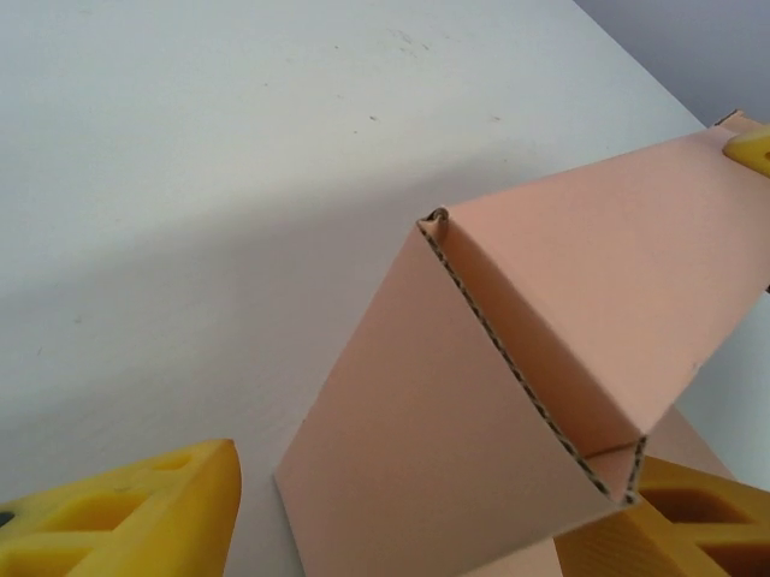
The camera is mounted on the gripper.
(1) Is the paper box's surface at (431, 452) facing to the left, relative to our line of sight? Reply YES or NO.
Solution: YES
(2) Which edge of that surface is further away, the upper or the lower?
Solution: Lower
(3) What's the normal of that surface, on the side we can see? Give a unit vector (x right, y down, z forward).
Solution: x=-0.81, y=0.13, z=-0.57
